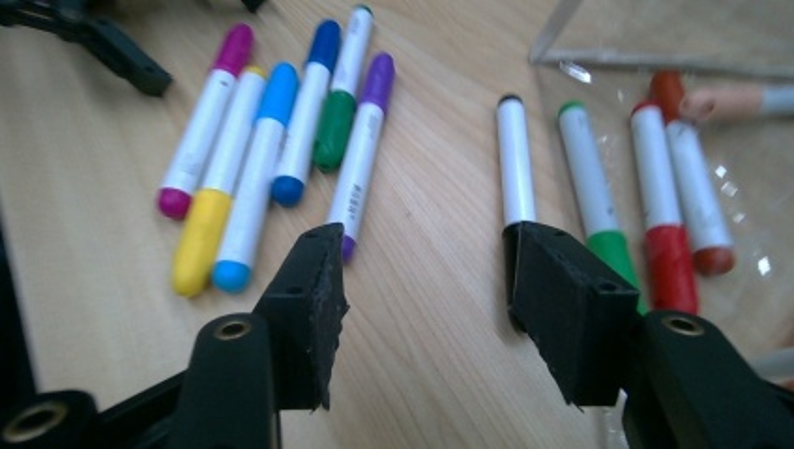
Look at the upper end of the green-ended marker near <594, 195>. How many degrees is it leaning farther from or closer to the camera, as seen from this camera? farther by 36 degrees
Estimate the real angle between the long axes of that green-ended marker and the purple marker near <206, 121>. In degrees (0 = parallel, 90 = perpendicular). 2 degrees
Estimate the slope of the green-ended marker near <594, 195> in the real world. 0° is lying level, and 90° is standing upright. 2 degrees
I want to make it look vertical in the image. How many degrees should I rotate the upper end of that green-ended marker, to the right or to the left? turn it right by 16 degrees
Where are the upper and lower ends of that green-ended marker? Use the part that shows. <567, 102> and <621, 290>
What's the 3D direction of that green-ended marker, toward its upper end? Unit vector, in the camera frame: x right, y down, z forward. [0.04, -0.84, 0.55]
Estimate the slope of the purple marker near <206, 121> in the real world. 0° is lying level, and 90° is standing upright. 1 degree
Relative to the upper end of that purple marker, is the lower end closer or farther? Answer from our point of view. closer
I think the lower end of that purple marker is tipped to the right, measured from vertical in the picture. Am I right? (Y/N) N
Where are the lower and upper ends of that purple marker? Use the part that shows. <169, 217> and <244, 24>
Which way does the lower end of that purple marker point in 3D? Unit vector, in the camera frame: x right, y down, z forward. [-0.04, 0.86, -0.51]
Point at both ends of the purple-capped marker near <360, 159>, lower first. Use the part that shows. <337, 259> and <384, 52>
